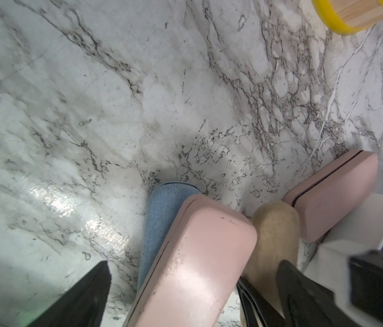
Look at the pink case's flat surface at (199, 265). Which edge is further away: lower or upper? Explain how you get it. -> Normal (right, down, forward): (0.26, 0.14, -0.95)
Result: Lower
